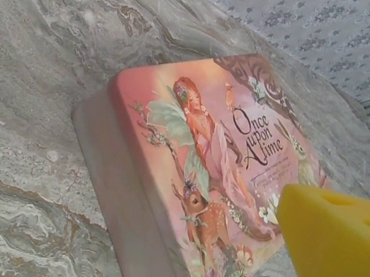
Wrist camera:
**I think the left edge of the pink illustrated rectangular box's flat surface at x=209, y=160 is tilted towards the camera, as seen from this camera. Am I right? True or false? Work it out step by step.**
Normal (right, down, forward): [0.69, -0.28, -0.66]
Result: True.

